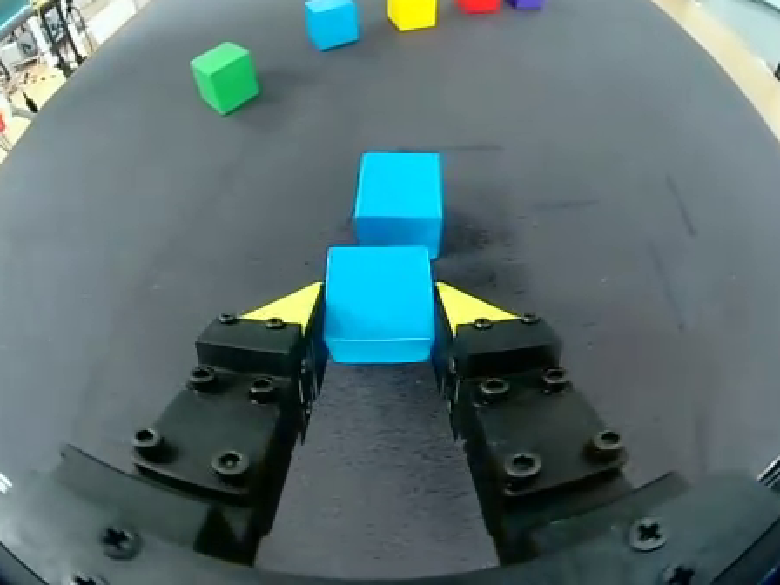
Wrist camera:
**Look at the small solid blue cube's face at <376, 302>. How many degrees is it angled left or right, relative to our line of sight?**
3° left.

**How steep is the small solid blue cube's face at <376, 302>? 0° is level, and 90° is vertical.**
0°.

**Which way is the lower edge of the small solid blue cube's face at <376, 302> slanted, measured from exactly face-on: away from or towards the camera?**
Towards.

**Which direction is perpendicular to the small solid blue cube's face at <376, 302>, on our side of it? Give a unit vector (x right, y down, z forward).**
x=-0.03, y=-0.40, z=-0.92

